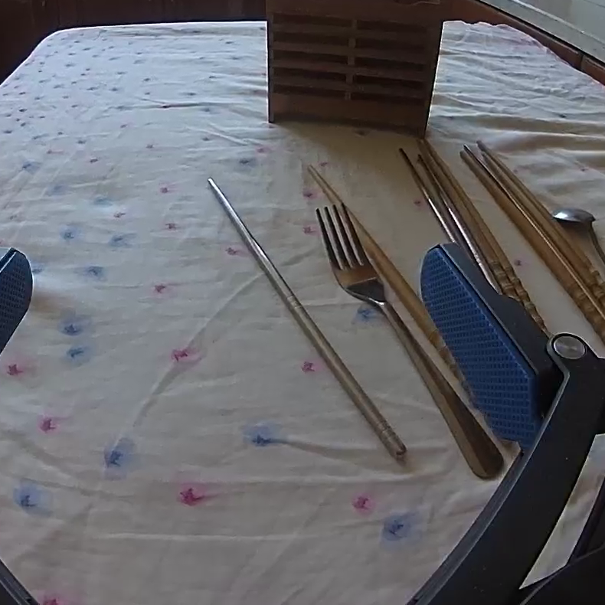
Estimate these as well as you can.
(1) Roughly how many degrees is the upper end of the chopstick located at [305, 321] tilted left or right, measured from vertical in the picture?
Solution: 35° left
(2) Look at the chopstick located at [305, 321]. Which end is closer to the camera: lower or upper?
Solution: The lower end
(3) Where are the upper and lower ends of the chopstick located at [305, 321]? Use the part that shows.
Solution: [208, 178] and [403, 458]
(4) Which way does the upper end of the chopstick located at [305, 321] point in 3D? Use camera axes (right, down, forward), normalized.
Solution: (-0.48, -0.68, 0.55)
